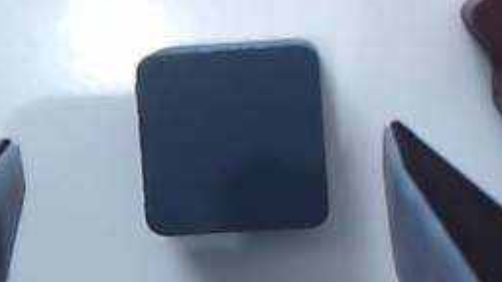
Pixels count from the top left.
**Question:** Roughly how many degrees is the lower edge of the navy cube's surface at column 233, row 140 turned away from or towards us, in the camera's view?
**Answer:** 10° away

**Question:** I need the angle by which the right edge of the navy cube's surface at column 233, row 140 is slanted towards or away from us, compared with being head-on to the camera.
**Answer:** 5° towards

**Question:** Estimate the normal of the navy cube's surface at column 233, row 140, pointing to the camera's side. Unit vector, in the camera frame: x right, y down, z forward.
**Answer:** [-0.06, 0.17, -0.98]

